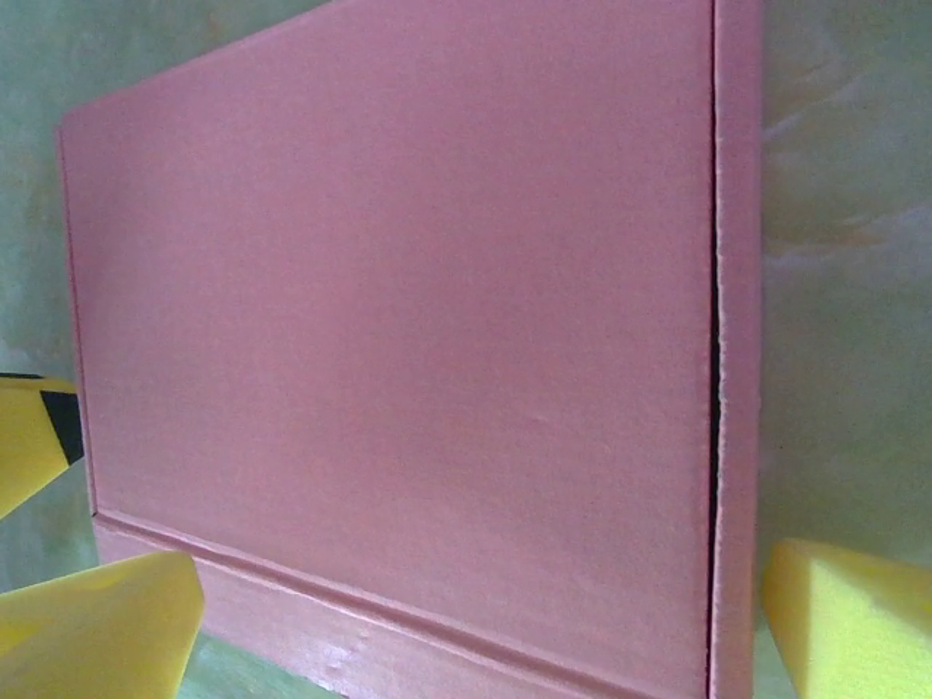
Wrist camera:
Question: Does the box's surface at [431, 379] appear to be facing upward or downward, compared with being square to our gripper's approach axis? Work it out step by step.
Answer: Normal (right, down, forward): x=-0.53, y=0.08, z=-0.84
Fingers: x=0.01, y=-0.42, z=0.91
Result: Upward.

